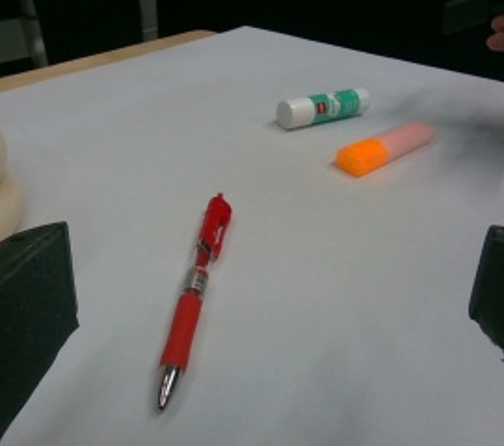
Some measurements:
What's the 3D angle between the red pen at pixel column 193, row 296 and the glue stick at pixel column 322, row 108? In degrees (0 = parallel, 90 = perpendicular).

52 deg

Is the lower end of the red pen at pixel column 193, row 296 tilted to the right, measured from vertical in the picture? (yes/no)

no

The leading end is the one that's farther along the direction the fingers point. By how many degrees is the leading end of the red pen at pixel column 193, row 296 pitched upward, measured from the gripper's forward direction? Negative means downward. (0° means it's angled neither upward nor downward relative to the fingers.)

19

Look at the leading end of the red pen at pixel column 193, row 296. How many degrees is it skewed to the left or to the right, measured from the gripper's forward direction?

9 deg right

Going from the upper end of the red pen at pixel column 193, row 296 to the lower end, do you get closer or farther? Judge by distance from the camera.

closer

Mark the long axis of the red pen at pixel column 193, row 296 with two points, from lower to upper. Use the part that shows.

column 158, row 409 and column 224, row 195

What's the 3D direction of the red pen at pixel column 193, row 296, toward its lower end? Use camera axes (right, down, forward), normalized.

[-0.11, 0.59, -0.80]

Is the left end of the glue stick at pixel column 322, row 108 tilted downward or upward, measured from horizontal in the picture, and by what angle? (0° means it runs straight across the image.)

10 deg down

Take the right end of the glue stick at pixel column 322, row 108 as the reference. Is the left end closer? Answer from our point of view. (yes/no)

yes

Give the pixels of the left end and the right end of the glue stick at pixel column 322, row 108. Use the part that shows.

column 277, row 116 and column 369, row 99

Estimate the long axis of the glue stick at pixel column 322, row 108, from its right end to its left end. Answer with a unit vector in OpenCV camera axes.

[-0.85, 0.26, -0.46]

